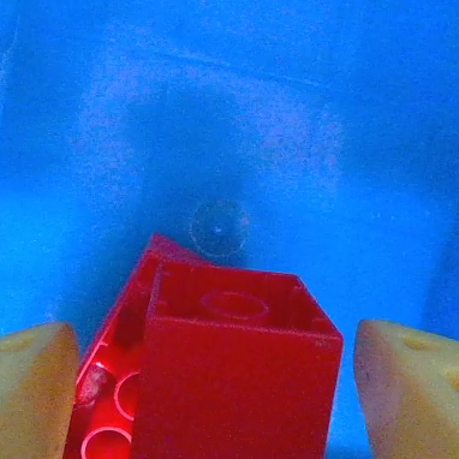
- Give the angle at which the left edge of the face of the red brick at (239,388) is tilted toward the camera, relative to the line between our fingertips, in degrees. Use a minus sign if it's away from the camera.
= 2
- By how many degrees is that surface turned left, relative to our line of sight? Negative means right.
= -6
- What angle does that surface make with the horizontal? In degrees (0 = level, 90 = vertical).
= 3 deg
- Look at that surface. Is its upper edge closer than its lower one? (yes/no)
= Yes
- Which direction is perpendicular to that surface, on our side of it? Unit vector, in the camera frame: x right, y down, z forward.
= x=0.07, y=0.17, z=-0.98
